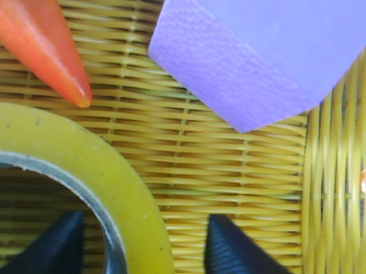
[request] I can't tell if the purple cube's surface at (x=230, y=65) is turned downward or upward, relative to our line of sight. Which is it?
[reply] downward
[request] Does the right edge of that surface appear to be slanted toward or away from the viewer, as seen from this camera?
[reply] toward the viewer
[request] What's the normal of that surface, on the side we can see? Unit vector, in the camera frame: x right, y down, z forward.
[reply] x=-0.60, y=0.75, z=-0.27
